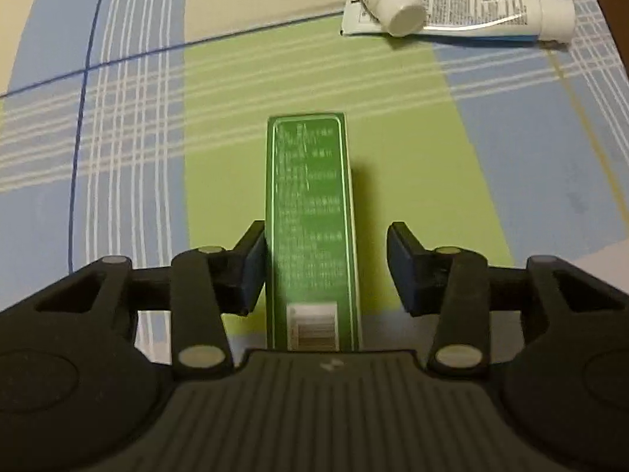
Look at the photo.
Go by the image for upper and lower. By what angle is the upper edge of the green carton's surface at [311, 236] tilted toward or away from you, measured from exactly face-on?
13 deg away
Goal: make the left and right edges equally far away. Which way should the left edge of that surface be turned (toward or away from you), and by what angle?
Turn it 4 deg toward me
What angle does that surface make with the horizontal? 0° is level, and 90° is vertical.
2 deg
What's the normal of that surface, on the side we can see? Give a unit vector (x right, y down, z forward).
x=-0.06, y=-0.23, z=-0.97
